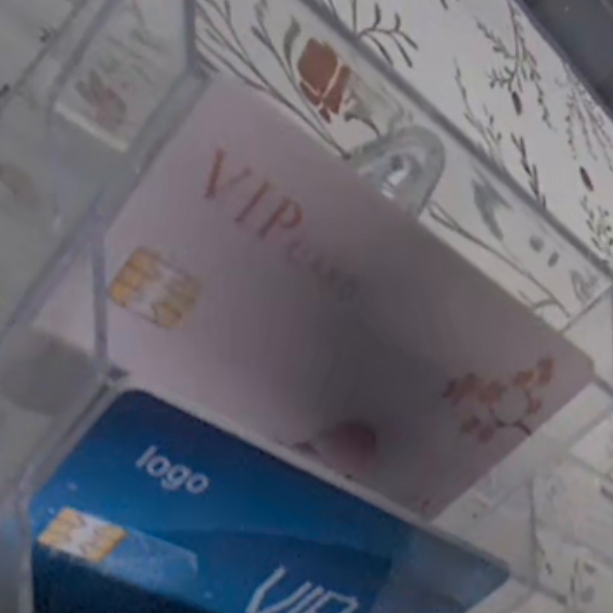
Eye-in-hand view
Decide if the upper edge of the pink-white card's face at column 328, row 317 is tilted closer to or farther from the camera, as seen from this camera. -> Closer
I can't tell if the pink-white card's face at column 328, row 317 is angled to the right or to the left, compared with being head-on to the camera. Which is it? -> Right
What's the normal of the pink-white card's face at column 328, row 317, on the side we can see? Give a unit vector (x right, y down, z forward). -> (0.28, 0.63, -0.72)
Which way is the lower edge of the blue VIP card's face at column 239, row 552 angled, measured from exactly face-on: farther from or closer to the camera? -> Farther
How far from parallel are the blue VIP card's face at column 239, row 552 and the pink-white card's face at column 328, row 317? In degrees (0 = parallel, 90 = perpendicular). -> 6°
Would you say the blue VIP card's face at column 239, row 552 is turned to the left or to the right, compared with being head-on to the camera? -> Right
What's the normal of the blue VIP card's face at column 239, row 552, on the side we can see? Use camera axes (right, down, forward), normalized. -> (0.34, 0.56, -0.76)
